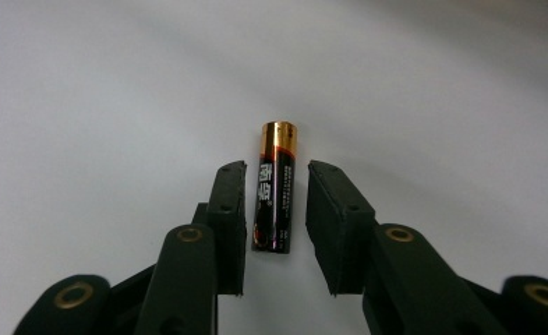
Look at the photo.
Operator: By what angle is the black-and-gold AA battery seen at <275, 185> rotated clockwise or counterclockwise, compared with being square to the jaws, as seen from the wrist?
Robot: Clockwise by 6 deg.
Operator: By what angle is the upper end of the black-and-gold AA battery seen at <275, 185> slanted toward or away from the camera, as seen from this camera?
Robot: Away by 10 deg.
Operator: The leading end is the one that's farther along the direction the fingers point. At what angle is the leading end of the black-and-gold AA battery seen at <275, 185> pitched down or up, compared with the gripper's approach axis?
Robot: Up by 61 deg.
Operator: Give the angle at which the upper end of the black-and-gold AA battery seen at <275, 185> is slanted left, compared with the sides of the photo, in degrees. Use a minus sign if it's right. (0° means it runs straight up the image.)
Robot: -4
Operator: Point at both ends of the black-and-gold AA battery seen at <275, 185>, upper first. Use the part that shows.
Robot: <280, 121> and <270, 251>
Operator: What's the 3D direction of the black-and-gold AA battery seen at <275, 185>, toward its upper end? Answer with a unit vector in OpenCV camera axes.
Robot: [0.08, -0.97, 0.22]
